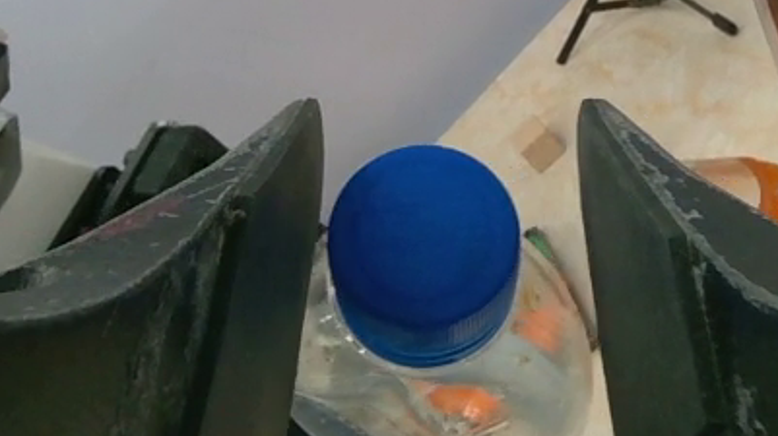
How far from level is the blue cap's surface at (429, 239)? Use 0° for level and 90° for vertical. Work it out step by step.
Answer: Normal (right, down, forward): (0.07, -0.27, -0.96)
Up: (-0.66, -0.55, -0.51)
Result: 53 deg.
